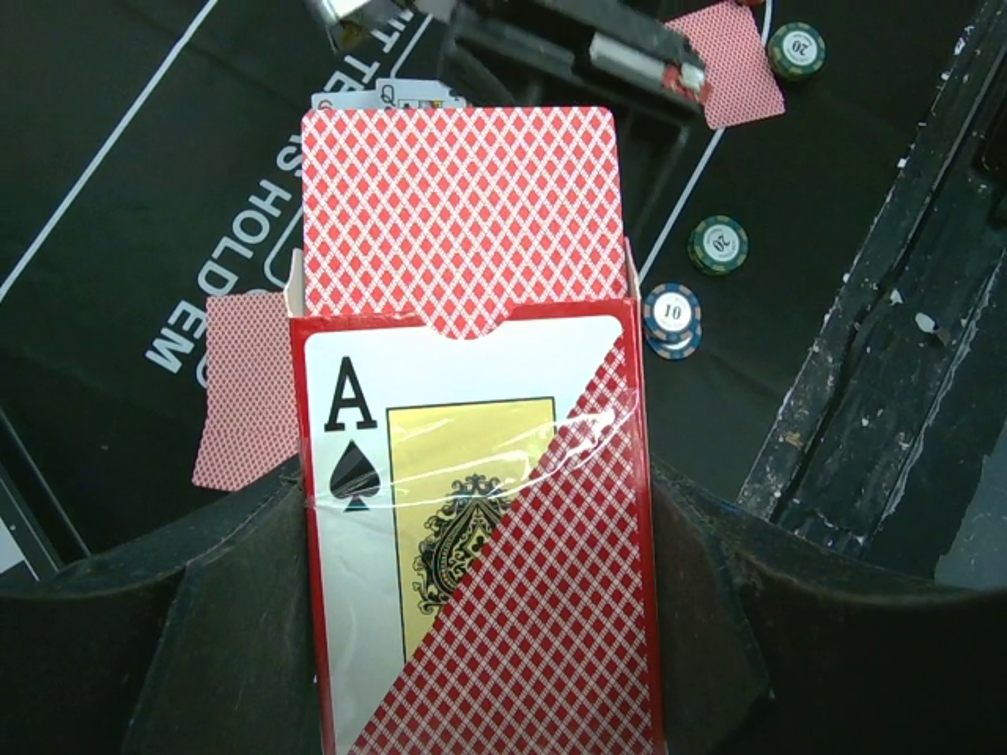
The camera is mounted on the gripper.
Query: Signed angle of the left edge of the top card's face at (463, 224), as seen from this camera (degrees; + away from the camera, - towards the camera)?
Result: -2
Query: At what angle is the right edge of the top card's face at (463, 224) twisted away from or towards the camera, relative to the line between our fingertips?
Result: 4° away
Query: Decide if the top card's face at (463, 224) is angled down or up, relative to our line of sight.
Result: Up
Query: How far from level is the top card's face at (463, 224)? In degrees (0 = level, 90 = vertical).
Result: 4°
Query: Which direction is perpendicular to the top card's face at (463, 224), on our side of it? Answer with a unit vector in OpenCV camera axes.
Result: [0.10, -0.16, -0.98]
